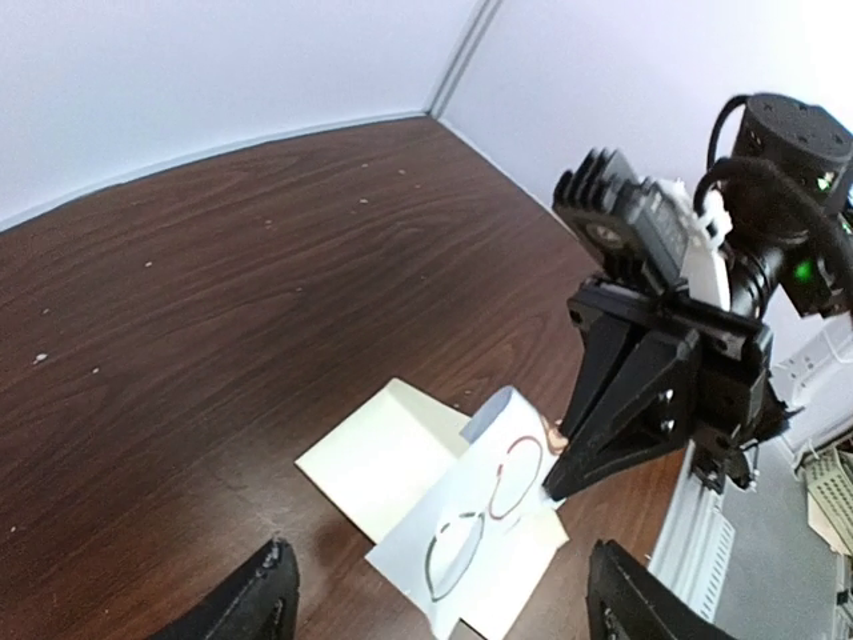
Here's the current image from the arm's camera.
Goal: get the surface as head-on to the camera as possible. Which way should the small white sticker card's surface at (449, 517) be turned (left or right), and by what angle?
turn it left by 44°
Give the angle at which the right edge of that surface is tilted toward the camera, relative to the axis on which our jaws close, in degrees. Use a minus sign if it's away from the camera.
-43
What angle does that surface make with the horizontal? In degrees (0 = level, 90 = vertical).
24°
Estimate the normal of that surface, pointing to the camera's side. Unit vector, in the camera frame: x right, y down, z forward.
x=0.66, y=-0.28, z=-0.70
